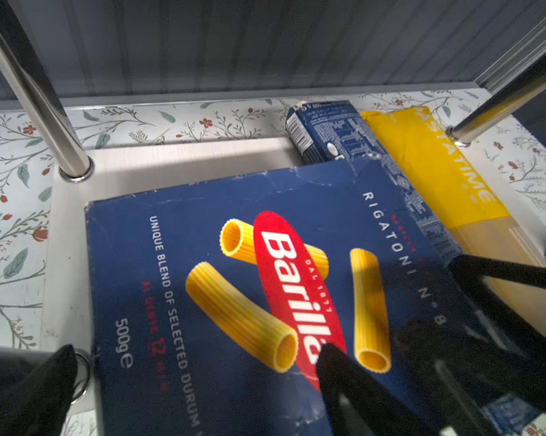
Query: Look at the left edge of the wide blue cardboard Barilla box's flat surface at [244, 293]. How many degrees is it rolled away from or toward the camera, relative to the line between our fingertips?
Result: Toward the camera by 6 deg.
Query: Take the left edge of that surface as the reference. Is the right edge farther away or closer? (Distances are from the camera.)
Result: Farther away.
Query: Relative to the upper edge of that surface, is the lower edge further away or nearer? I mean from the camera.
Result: Nearer.
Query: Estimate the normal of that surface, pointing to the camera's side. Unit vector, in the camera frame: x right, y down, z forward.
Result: [0.36, -0.46, -0.81]
